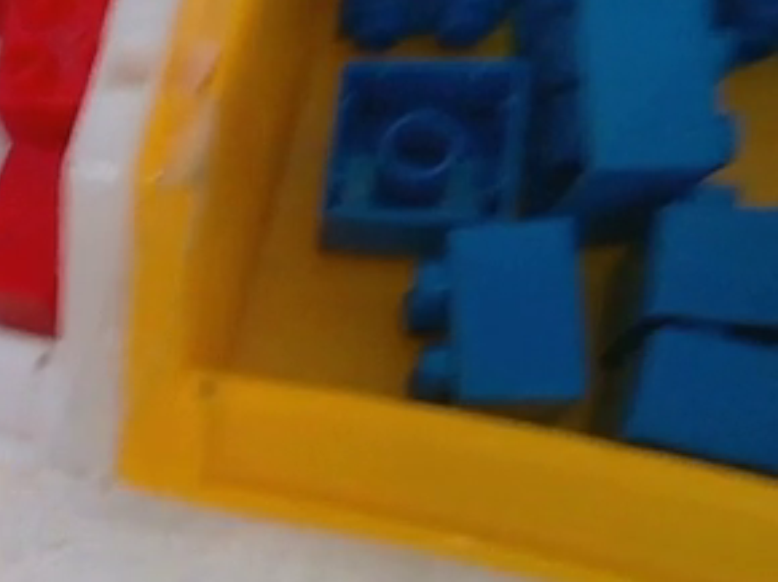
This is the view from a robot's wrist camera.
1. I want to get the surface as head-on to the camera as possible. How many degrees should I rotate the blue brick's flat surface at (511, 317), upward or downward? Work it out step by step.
Normal (right, down, forward): [0.09, -0.34, -0.94]
Result: Turn it down by 18°.
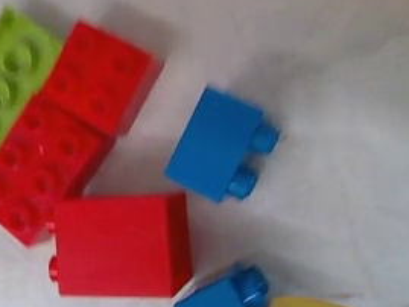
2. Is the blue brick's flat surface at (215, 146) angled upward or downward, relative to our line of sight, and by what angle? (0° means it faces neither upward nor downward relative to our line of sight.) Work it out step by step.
Normal (right, down, forward): [-0.19, 0.00, -0.98]
Result: Up by 1°.
